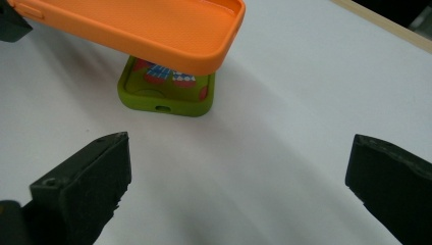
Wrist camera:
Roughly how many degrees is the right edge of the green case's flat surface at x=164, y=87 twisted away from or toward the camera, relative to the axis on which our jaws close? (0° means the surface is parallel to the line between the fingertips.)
Away by 7°.
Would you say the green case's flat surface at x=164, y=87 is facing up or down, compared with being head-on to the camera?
Up.
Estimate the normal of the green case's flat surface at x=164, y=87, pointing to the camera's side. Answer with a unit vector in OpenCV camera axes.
x=0.14, y=-0.58, z=-0.80
